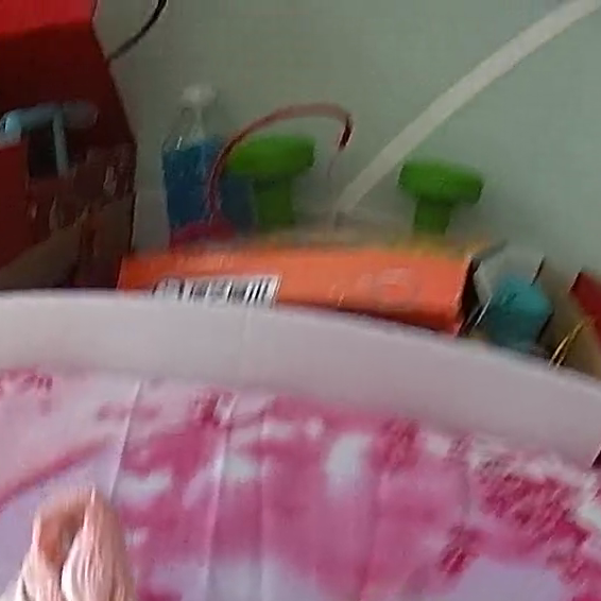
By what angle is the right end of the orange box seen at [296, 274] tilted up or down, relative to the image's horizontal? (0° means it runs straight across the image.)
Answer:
2 degrees down
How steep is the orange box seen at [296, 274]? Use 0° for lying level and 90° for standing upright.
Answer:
12 degrees
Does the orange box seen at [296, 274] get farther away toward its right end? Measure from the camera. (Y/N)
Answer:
N
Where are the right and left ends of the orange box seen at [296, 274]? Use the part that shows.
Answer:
[474, 291] and [118, 279]
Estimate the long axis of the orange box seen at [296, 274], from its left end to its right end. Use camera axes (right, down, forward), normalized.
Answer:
[0.91, 0.08, -0.40]
